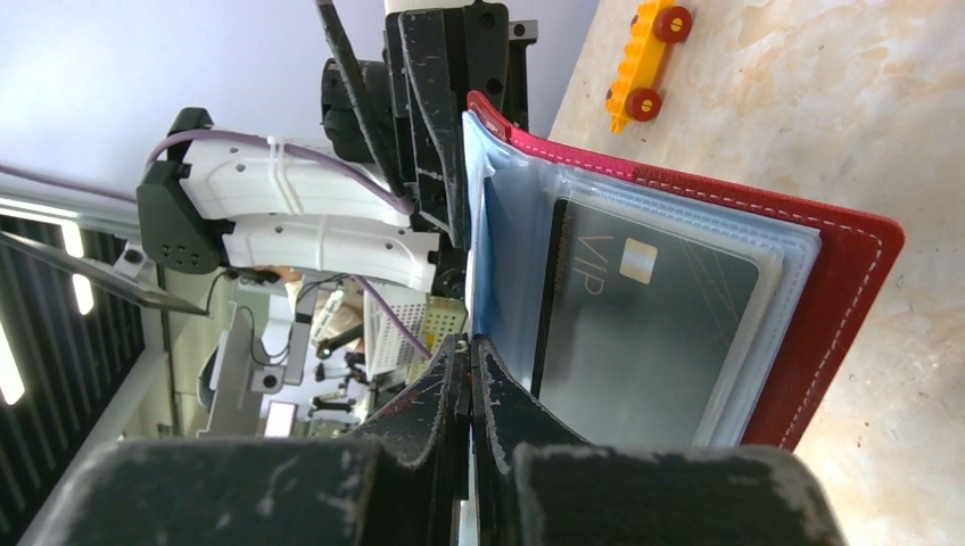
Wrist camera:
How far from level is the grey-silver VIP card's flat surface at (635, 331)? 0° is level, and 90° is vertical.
46°
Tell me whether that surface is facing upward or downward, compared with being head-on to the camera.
down
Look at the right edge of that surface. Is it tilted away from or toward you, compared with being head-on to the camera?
toward
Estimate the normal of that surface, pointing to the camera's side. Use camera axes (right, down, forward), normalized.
[-0.62, 0.33, -0.71]
